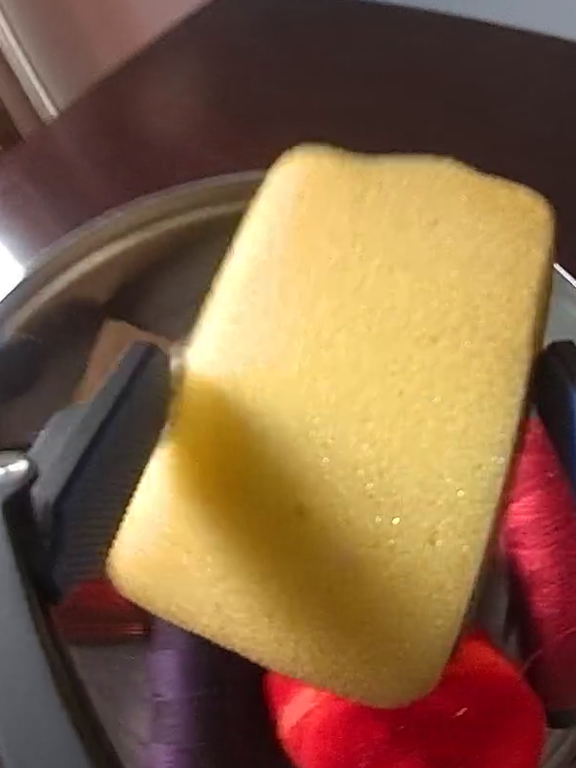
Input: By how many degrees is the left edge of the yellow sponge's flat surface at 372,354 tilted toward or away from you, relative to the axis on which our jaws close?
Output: Away from me by 7°.
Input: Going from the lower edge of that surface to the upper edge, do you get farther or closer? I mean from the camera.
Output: Farther.
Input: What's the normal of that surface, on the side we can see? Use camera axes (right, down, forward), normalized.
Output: (-0.21, -0.17, -0.96)
